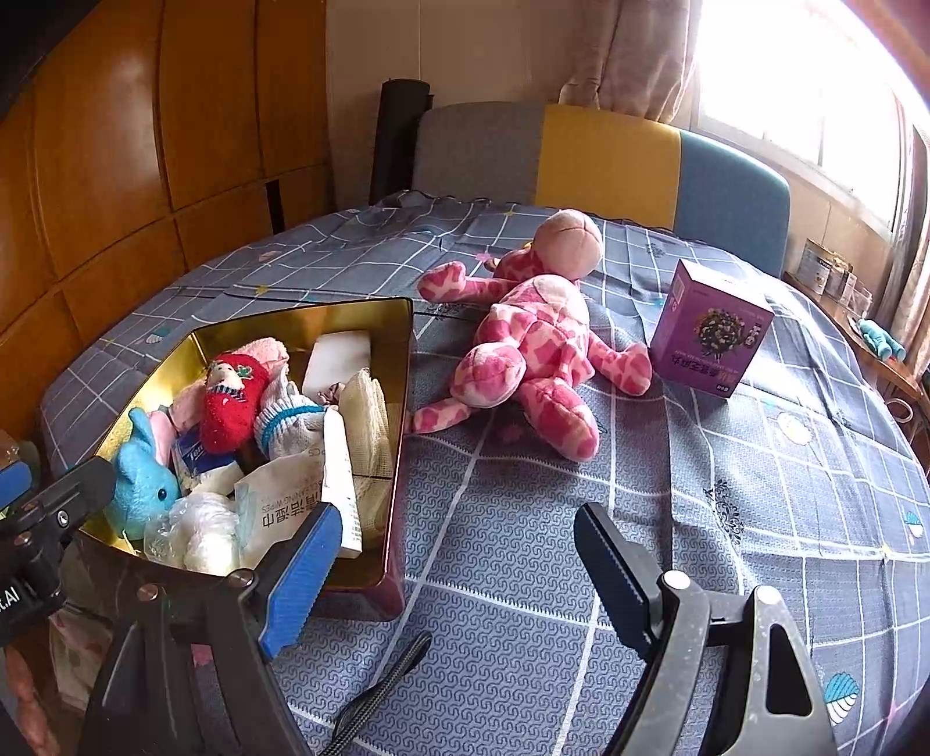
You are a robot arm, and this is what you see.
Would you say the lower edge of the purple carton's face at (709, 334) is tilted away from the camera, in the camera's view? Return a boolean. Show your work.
Normal (right, down, forward): x=-0.32, y=0.61, z=-0.72
Result: True
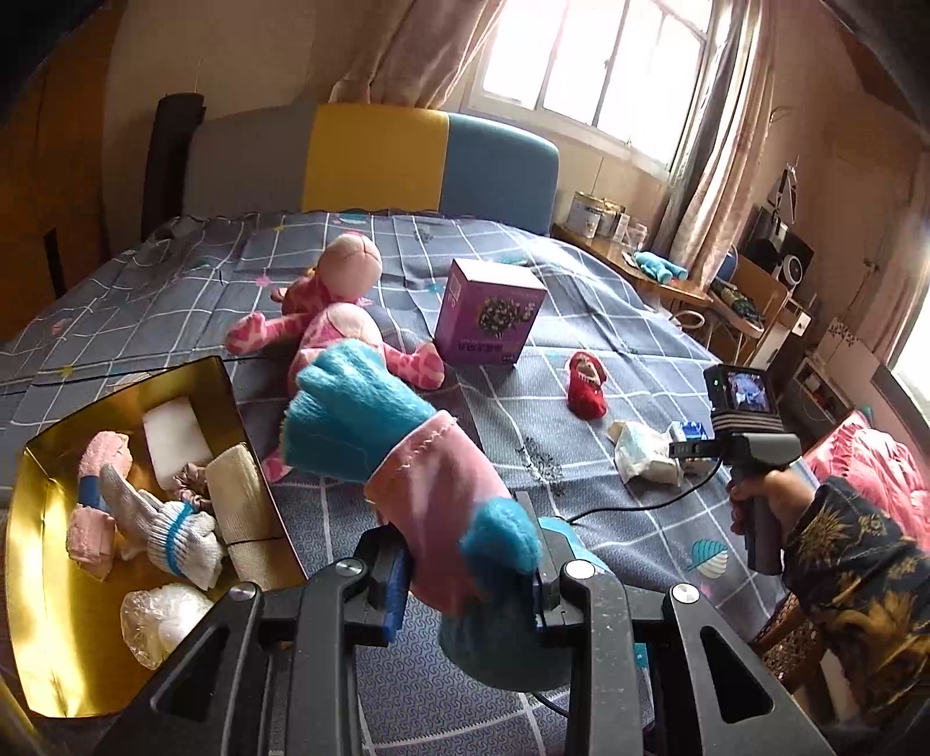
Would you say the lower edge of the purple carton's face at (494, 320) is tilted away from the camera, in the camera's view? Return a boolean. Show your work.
Normal (right, down, forward): x=0.28, y=0.65, z=-0.70
Result: True
